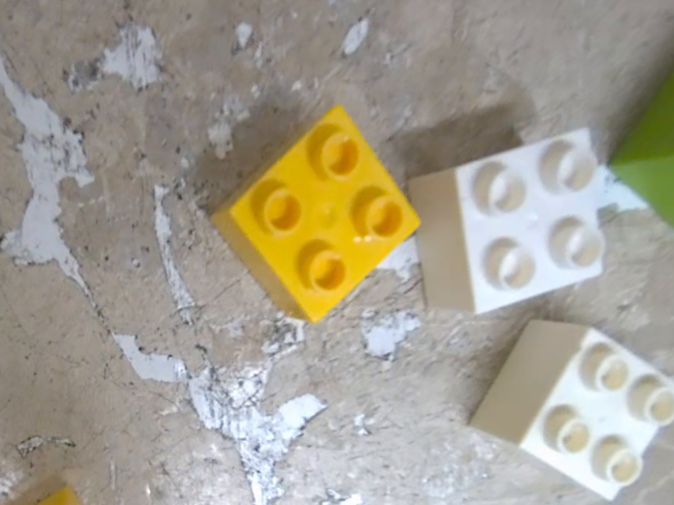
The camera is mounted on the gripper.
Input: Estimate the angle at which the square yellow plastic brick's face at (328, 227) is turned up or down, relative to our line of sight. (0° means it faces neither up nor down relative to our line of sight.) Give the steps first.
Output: Normal (right, down, forward): x=0.43, y=-0.02, z=-0.90
Result: Up by 4°.
